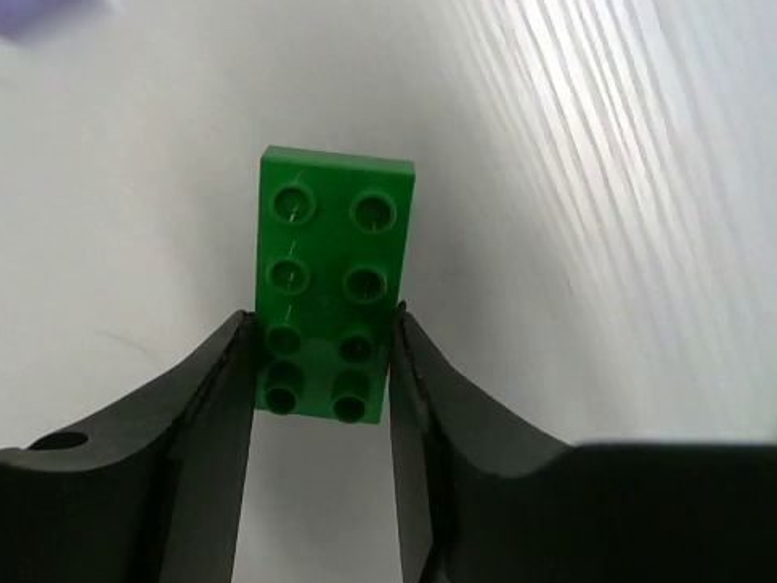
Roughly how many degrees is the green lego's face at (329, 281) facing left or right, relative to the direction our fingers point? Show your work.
Normal (right, down, forward): [0.01, 0.40, -0.92]
Fingers: [-0.03, -0.81, 0.59]
Result: 3 deg left
